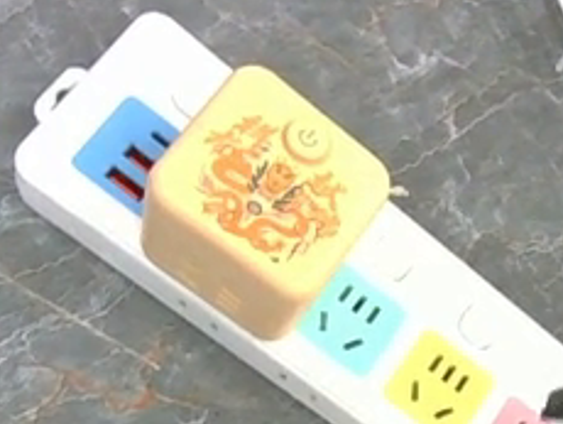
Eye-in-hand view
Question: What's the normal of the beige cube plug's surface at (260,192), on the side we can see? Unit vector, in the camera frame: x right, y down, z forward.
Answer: x=0.19, y=-0.36, z=-0.91

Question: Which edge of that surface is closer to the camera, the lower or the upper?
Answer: the lower edge

